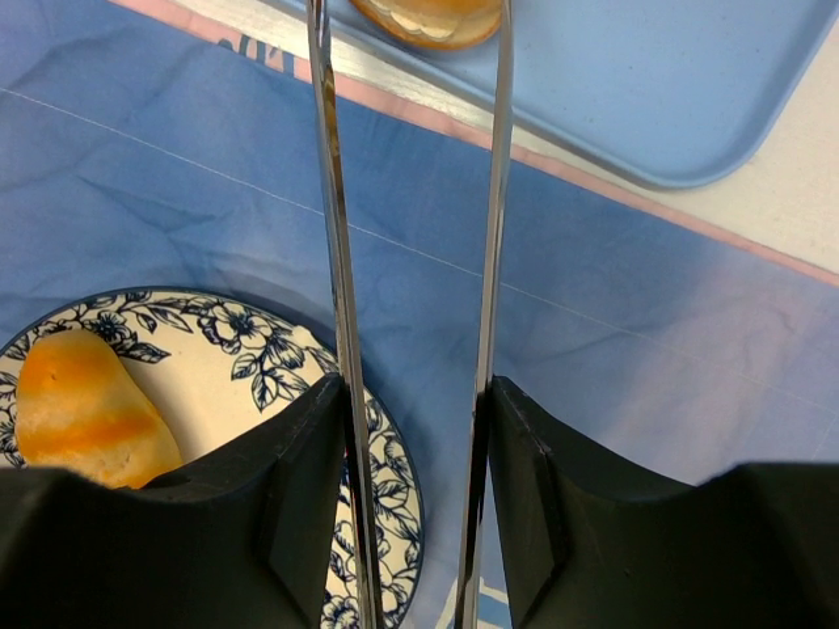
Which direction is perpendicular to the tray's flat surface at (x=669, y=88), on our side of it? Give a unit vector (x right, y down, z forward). [-0.04, 0.19, -0.98]
